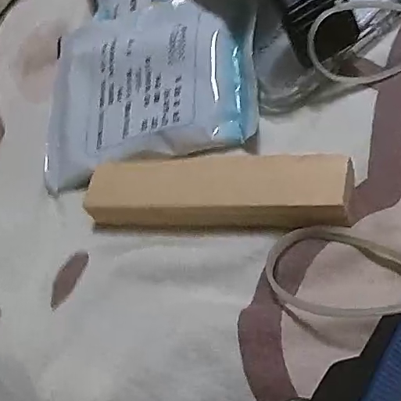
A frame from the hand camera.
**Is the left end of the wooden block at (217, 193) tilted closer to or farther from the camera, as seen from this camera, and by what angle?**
farther by 32 degrees

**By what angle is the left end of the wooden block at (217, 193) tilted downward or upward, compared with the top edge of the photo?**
down by 1 degree

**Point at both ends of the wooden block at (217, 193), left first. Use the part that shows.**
(83, 195) and (353, 191)

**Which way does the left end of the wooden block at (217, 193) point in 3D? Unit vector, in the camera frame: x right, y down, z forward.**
x=-0.86, y=0.01, z=0.52

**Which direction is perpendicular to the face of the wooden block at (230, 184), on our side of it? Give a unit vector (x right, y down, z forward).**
x=-0.46, y=-0.47, z=-0.75

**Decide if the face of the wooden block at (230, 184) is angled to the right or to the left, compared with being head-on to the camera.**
left

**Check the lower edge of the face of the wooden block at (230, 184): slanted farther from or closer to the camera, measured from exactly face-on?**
closer

